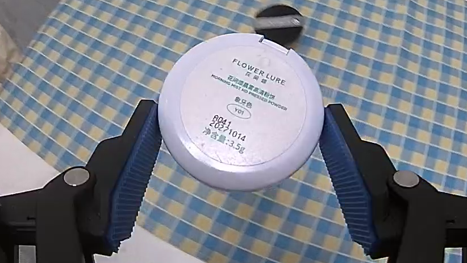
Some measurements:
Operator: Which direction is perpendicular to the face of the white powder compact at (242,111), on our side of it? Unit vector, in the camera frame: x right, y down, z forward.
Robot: (-0.01, -0.24, -0.97)
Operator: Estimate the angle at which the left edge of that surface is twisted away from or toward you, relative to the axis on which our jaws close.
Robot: 0 degrees
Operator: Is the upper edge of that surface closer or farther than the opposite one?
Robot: farther
